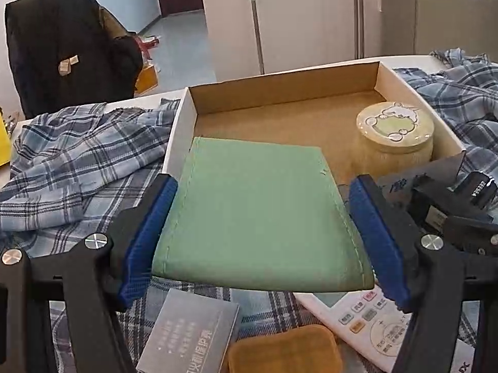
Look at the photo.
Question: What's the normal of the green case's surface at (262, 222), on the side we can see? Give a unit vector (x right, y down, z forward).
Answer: x=0.13, y=-0.79, z=-0.61

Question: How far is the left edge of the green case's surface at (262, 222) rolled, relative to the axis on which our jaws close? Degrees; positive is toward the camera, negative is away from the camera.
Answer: 8

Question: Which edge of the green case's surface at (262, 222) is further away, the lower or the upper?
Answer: Upper.

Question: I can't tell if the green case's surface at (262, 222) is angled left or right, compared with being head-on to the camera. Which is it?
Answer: Right.

